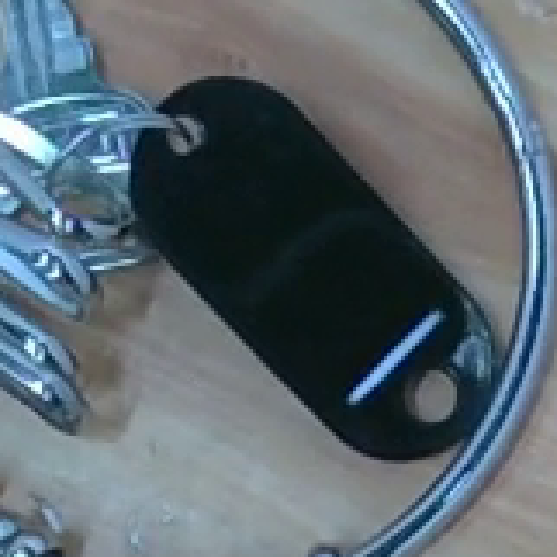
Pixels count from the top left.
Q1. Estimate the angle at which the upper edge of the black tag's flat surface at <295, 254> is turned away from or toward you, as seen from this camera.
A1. away by 6°

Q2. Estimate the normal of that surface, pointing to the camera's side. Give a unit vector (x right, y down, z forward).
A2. x=-0.05, y=-0.09, z=-0.99

